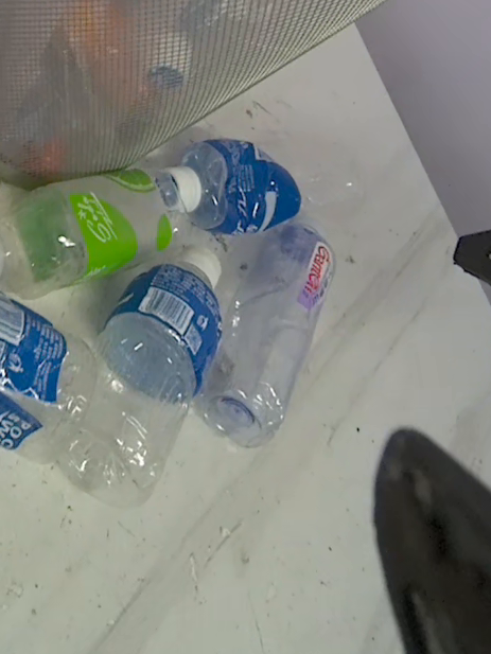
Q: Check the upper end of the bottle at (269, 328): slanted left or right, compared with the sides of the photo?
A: Right.
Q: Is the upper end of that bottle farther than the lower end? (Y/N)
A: Y
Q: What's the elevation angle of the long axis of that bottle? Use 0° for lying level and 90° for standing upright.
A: 3°.
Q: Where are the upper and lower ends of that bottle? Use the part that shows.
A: (306, 223) and (230, 439)
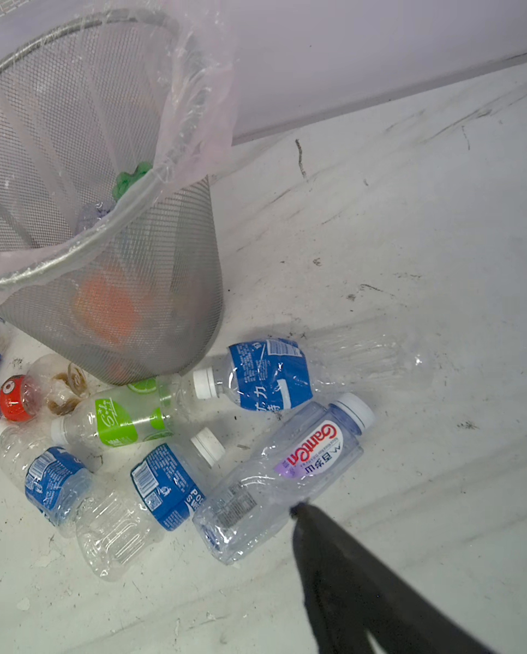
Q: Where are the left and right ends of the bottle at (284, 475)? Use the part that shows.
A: (205, 544) and (365, 403)
